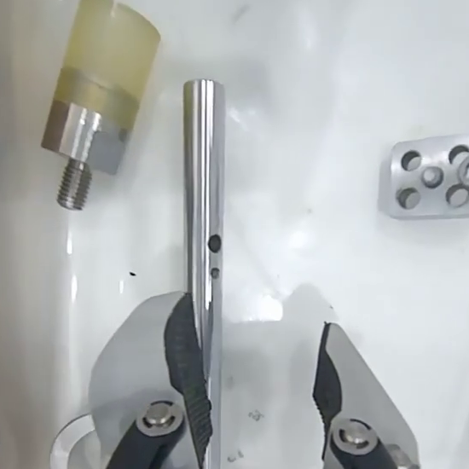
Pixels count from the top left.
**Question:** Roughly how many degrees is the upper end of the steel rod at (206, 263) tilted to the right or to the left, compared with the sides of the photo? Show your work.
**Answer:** Ends: upper (200, 79); lower (212, 427)
Result: left by 2°

